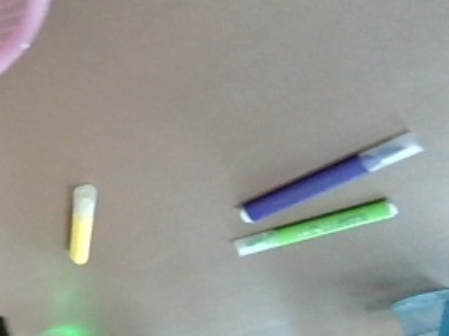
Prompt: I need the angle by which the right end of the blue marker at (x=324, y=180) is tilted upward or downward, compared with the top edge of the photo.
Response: 23° upward.

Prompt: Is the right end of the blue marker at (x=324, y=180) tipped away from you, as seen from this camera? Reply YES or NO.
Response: NO

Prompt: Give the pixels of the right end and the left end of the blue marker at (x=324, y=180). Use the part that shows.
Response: (x=418, y=140) and (x=241, y=215)

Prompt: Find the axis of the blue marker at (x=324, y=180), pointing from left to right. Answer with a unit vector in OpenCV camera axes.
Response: (0.84, -0.45, -0.29)

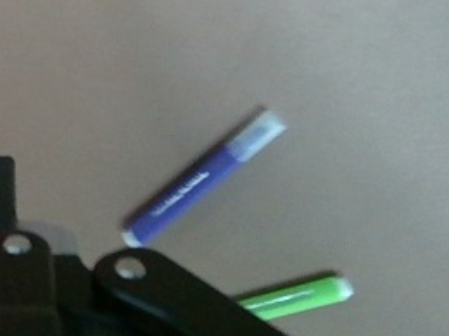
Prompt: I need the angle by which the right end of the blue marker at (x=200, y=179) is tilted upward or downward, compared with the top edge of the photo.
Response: 38° upward.

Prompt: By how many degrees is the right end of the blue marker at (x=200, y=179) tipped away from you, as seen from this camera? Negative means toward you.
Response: -17

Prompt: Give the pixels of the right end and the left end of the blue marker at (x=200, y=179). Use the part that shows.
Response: (x=278, y=117) and (x=123, y=240)

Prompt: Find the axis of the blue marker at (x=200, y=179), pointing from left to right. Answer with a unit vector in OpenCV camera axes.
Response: (0.75, -0.61, -0.25)

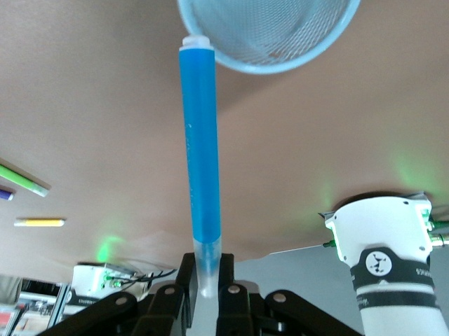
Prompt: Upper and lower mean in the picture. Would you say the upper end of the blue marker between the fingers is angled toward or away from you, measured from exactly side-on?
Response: Toward me.

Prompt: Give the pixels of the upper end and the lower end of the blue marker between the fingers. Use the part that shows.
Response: (x=194, y=35) and (x=211, y=296)

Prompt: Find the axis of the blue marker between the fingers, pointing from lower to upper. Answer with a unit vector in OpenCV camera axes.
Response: (-0.03, -0.94, -0.35)

